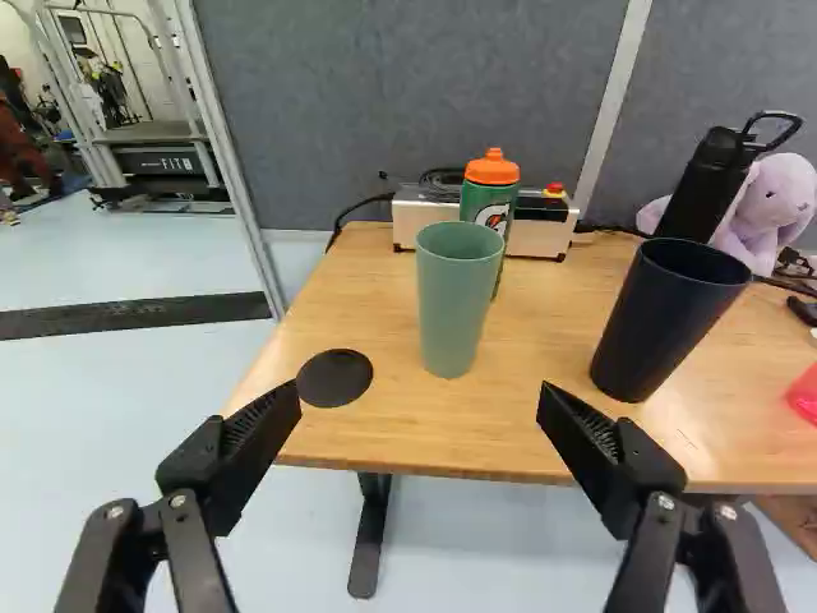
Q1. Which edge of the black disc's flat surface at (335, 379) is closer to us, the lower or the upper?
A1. The lower edge

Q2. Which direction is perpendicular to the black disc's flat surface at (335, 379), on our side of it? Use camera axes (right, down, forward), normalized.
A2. [-0.03, -0.81, -0.59]

